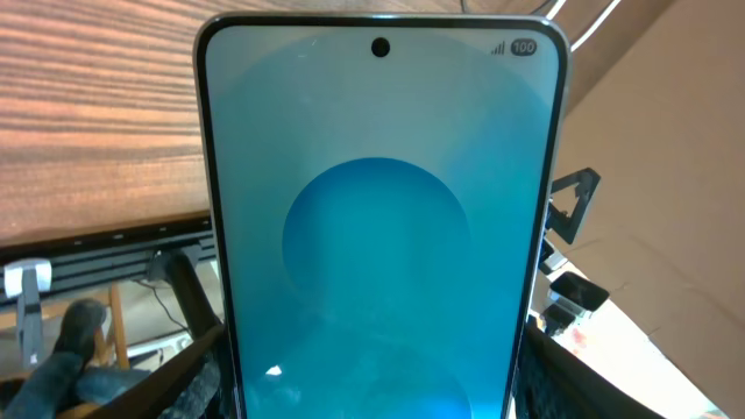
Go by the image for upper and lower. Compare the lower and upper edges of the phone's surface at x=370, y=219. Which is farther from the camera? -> Lower
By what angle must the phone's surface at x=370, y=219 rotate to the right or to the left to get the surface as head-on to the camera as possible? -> 0°
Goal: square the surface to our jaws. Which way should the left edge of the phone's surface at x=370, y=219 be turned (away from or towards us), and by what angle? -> 0°
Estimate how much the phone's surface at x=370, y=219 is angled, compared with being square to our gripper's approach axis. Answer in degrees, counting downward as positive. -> -8
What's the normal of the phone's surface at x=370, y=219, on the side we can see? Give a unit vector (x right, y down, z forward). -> [0.00, 0.31, -0.95]
